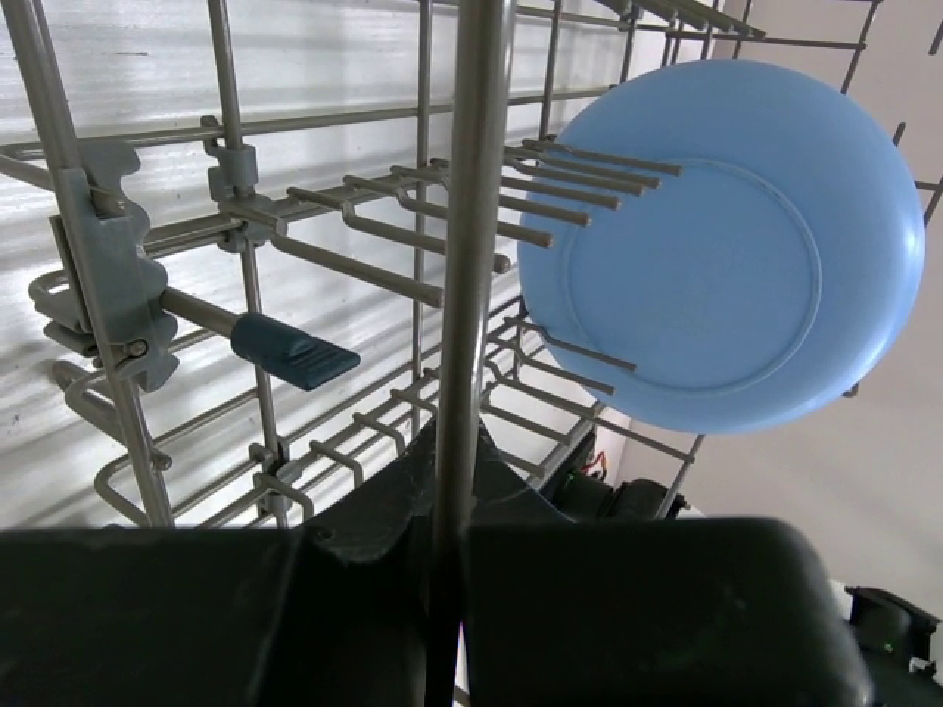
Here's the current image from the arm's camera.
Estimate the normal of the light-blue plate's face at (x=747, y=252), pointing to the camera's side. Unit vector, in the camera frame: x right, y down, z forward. x=-0.39, y=0.33, z=-0.86
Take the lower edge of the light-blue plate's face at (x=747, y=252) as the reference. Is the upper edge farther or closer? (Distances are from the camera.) Closer
